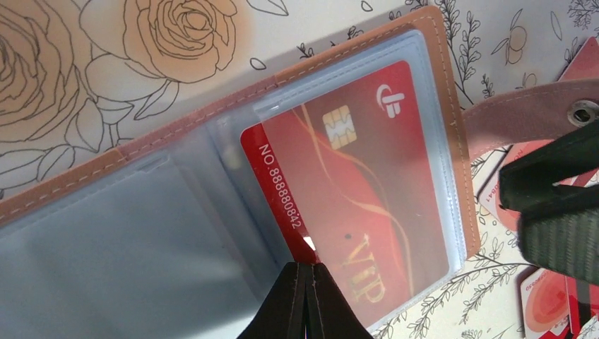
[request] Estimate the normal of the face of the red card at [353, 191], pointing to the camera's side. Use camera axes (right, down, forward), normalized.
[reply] x=0.36, y=0.24, z=-0.90
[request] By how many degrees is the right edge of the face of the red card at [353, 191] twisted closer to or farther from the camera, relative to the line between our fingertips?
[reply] 22 deg farther
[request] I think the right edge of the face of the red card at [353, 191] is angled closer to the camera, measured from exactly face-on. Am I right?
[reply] nope
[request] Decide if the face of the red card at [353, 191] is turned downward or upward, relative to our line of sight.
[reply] down
